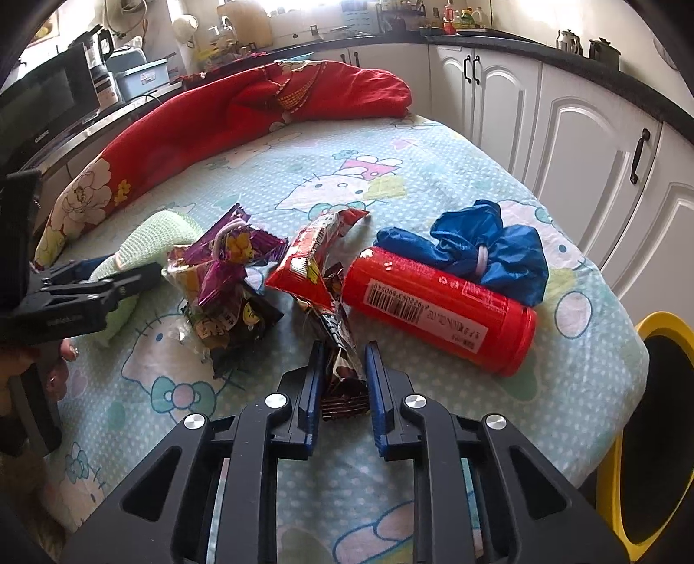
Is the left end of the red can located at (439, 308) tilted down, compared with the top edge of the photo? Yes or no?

No.

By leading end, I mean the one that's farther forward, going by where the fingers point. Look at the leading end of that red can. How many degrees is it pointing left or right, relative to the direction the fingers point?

Left by 58 deg.

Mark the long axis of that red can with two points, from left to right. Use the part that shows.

(348, 269) and (528, 348)

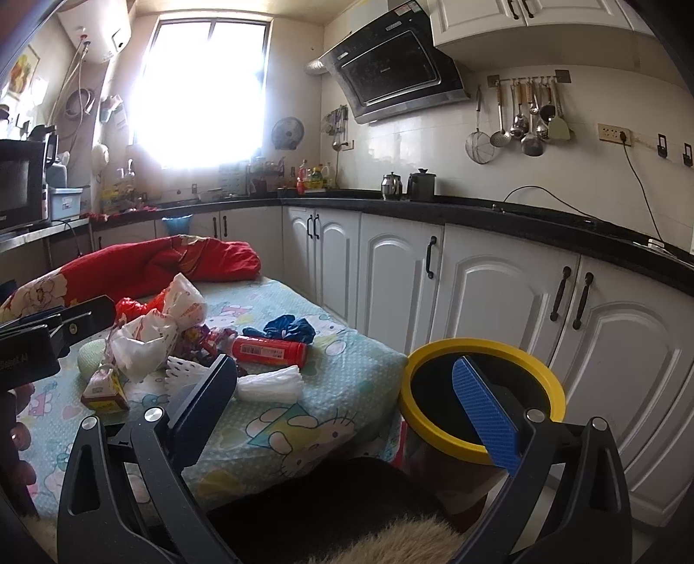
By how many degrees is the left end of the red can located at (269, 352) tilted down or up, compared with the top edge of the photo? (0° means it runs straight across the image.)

Up by 5 deg.

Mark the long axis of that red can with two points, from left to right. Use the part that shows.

(232, 348) and (307, 354)

